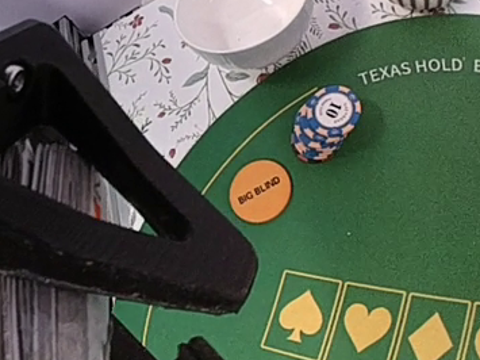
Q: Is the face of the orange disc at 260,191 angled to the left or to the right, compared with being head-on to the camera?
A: to the left
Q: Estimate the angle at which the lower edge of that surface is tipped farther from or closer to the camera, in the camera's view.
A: closer to the camera by 21 degrees
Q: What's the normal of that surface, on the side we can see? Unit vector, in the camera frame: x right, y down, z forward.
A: (-0.33, -0.37, -0.87)
